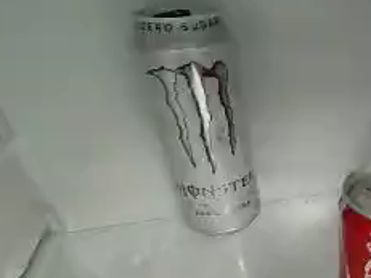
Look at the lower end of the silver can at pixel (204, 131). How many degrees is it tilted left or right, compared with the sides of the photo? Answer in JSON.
{"direction": "right", "degrees": 13}
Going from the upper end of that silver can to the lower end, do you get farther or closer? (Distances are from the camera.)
Farther.
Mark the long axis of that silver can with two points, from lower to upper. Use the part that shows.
(227, 232) and (176, 10)
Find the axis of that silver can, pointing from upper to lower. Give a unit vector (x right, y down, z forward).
[0.19, 0.89, 0.41]
